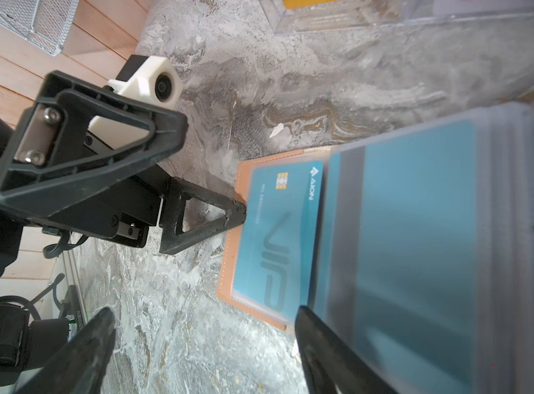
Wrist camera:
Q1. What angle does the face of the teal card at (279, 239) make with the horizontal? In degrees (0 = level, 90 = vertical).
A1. 8 deg

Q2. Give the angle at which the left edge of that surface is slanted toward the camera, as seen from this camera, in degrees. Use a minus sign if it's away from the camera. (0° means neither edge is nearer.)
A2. -37

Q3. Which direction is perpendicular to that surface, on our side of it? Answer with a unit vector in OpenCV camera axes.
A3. (-0.64, -0.23, -0.73)

